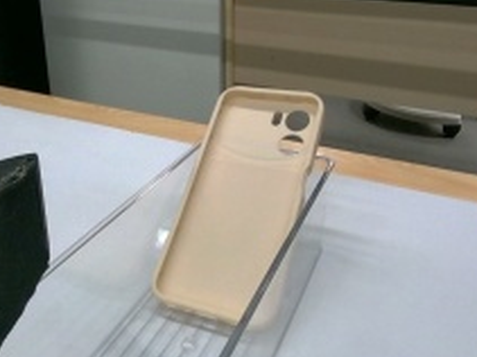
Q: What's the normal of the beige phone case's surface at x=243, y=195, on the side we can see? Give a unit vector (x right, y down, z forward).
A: (-0.16, -0.49, -0.86)
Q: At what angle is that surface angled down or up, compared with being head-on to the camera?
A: 28° up
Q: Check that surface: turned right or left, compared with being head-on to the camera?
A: left
